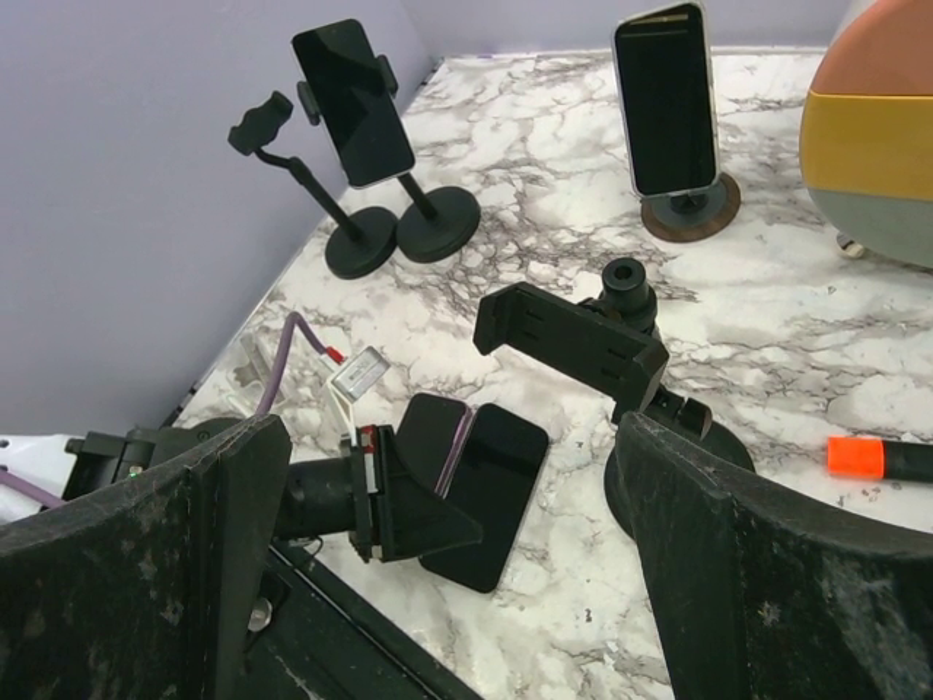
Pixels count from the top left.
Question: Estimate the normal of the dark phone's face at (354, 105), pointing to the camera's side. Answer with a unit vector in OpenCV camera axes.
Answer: x=0.28, y=0.08, z=-0.96

